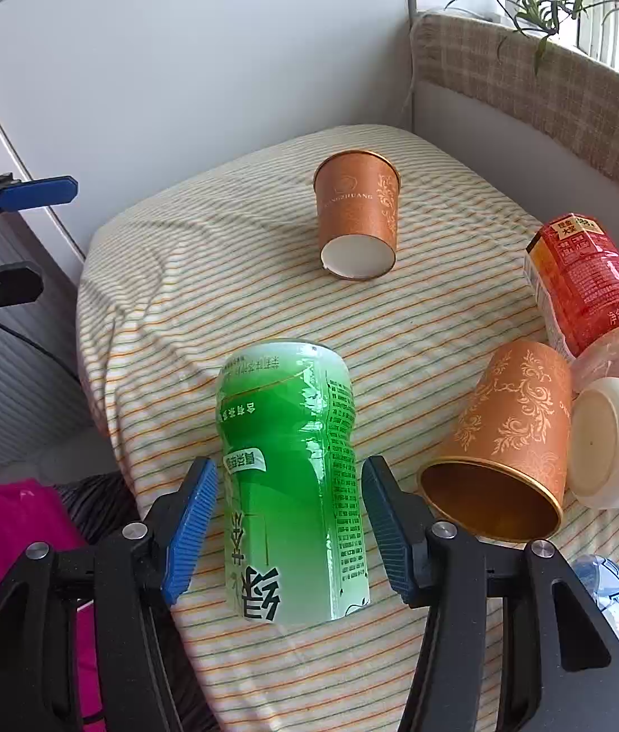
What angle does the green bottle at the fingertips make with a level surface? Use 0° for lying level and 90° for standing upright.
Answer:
7°
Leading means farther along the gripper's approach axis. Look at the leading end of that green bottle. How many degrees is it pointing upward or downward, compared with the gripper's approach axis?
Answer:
Upward by 52°
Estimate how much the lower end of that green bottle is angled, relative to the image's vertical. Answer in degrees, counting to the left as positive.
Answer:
-2
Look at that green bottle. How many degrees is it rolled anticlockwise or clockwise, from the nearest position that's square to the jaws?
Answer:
Anticlockwise by 3°
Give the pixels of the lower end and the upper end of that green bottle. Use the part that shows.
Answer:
(x=297, y=624) and (x=285, y=340)
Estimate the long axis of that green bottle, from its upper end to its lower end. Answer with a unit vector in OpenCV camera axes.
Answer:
(0.06, 0.91, -0.41)
